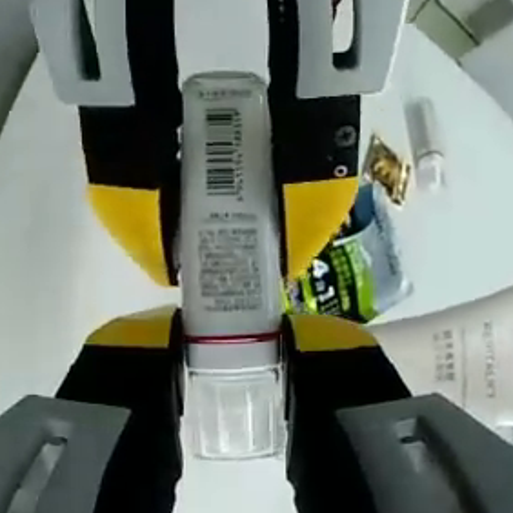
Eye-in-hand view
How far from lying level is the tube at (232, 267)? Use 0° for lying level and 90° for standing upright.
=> 7 degrees
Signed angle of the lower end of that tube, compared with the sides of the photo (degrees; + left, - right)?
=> -2
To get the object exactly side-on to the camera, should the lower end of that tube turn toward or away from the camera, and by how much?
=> turn it 2 degrees toward the camera
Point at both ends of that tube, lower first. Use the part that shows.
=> (240, 457) and (224, 73)
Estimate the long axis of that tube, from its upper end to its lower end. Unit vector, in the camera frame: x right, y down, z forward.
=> x=0.05, y=1.00, z=0.00
